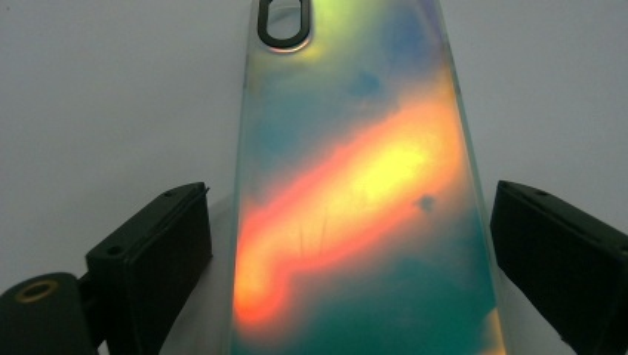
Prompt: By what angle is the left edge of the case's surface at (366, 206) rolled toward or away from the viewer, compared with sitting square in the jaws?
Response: 0°

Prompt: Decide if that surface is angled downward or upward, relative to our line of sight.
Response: upward

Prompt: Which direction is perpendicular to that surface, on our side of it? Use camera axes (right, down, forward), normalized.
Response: x=0.00, y=-0.34, z=-0.94

